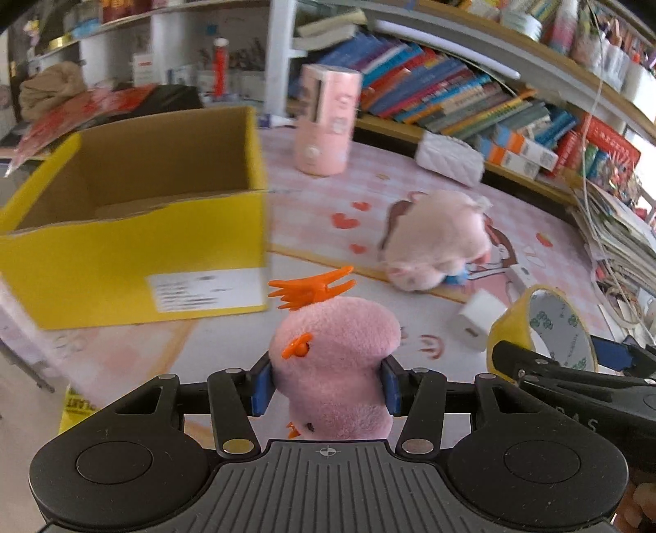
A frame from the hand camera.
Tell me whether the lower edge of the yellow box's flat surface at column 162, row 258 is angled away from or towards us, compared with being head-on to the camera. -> away
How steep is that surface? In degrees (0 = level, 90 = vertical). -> 89°
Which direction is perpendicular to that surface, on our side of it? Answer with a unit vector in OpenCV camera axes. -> [0.24, 0.69, -0.68]
